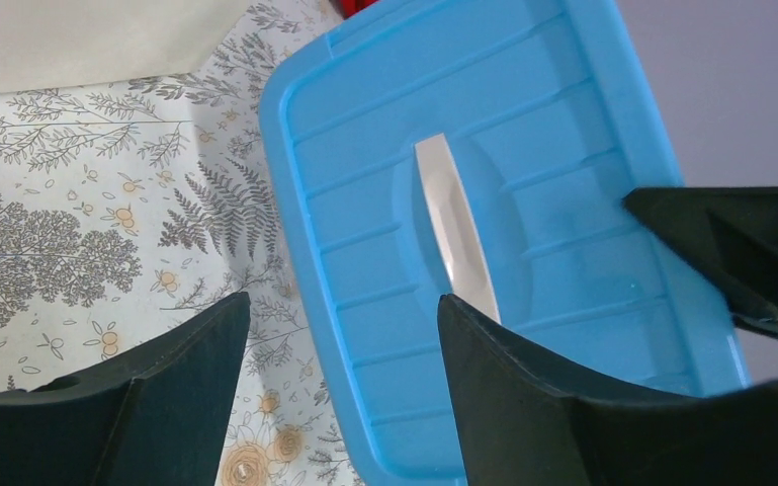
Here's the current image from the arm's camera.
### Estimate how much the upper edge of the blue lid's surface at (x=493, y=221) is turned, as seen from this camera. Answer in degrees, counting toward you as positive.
-2

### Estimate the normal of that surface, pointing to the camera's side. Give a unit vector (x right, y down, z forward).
[-0.32, 0.01, -0.95]

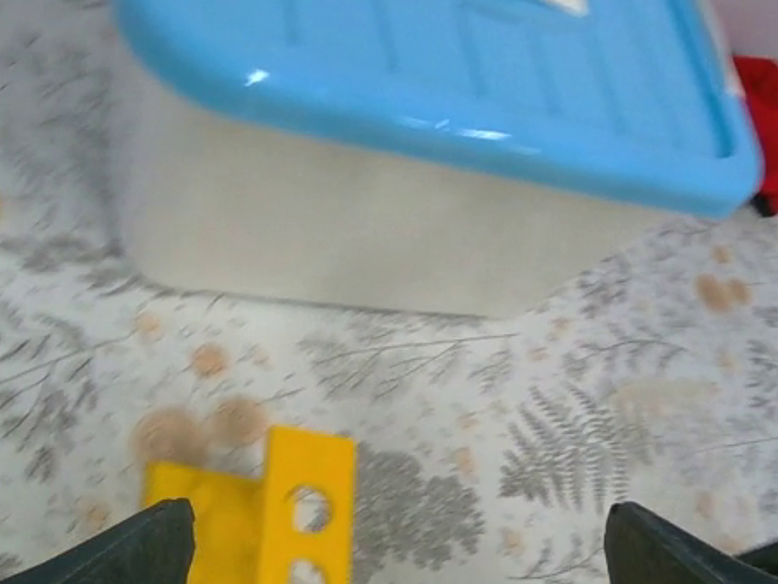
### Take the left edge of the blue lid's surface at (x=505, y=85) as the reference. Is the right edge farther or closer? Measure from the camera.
Farther.

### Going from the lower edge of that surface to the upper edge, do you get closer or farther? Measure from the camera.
Farther.

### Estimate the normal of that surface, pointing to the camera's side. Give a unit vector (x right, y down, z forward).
[0.43, -0.54, -0.72]

